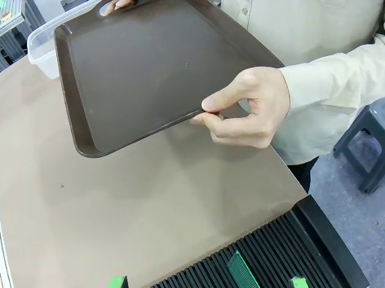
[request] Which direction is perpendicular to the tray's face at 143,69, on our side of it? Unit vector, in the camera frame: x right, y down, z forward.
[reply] (-0.10, -0.54, -0.84)
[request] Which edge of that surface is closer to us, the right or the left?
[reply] right
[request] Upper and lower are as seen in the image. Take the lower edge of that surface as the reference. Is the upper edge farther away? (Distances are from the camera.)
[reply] yes
